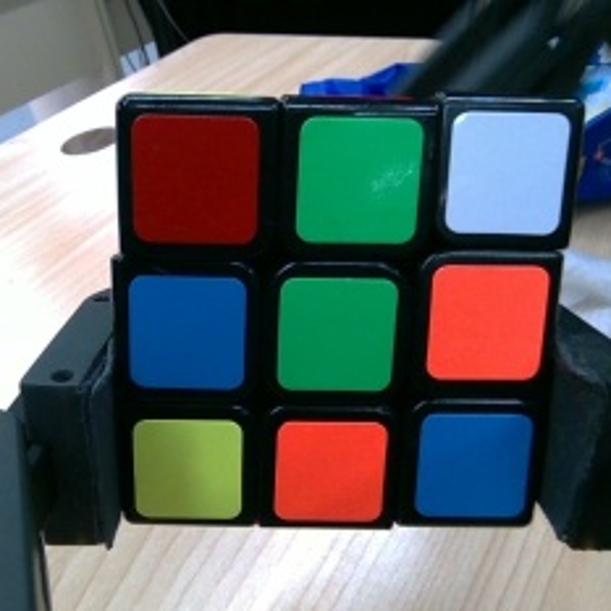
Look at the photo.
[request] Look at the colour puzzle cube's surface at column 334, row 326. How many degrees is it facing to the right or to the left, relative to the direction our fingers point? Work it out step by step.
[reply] Normal (right, down, forward): x=0.06, y=0.19, z=-0.98
Fingers: x=-0.09, y=-0.29, z=0.95
Result: left by 1 degree
